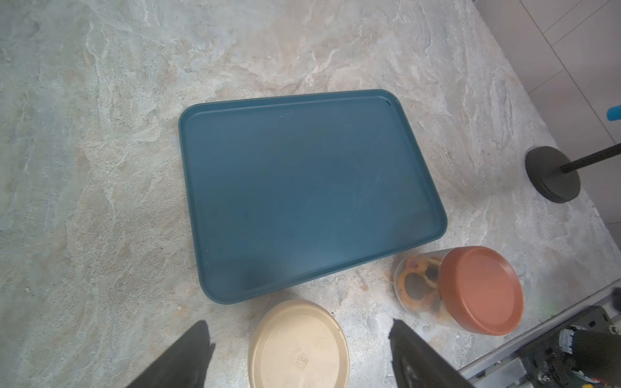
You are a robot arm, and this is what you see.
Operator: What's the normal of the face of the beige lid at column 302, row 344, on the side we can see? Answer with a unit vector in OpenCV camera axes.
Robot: x=0.24, y=-0.31, z=-0.92
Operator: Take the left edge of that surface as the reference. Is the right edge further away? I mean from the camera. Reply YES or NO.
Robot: YES
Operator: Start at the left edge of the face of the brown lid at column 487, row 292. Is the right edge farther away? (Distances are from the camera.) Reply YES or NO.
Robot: YES
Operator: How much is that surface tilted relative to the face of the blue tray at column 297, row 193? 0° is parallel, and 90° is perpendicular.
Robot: 2°
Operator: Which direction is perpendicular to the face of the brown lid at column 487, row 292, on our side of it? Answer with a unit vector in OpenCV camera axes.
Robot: x=0.25, y=-0.29, z=-0.92
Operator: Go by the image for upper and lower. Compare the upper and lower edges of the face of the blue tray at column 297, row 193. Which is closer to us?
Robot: the lower edge
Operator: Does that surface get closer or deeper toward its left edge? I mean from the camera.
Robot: closer
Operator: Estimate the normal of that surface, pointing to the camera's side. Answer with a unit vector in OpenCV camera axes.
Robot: x=0.23, y=-0.32, z=-0.92
